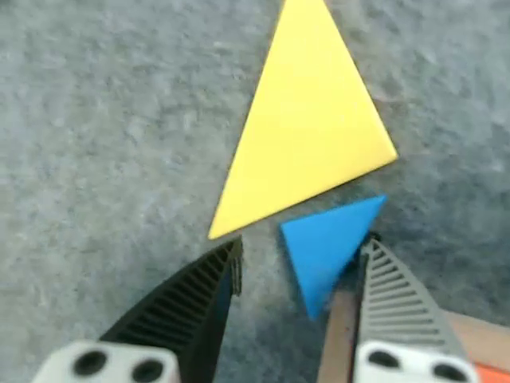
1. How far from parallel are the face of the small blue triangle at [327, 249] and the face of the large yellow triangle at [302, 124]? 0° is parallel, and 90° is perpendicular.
1 degree.
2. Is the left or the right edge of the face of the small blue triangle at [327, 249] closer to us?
The right edge.
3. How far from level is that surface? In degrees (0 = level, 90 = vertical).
1 degree.
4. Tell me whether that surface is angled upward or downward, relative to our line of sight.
Downward.
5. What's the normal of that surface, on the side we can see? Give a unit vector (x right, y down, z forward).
[-0.33, 0.08, -0.94]
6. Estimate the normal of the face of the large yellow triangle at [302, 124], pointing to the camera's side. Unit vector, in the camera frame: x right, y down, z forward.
[-0.34, 0.07, -0.94]
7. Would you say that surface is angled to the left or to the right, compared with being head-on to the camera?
To the left.
